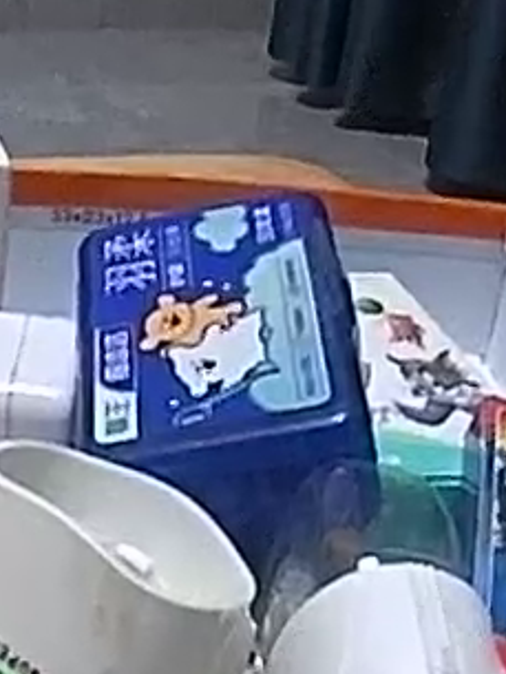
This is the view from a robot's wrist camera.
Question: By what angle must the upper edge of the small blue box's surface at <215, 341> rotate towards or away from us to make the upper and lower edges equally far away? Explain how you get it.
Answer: Normal (right, down, forward): [-0.19, -0.75, -0.63]
Result: Turn it 50° towards us

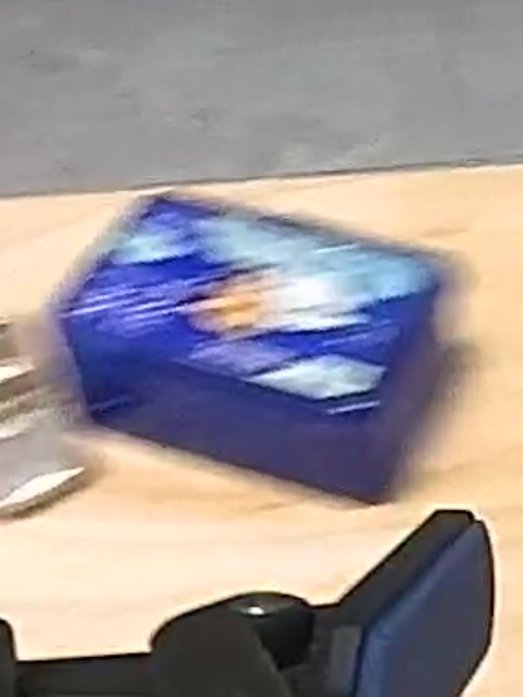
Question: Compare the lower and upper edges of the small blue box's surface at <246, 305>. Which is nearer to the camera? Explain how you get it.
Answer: Normal (right, down, forward): [-0.13, -0.70, -0.70]
Result: Lower

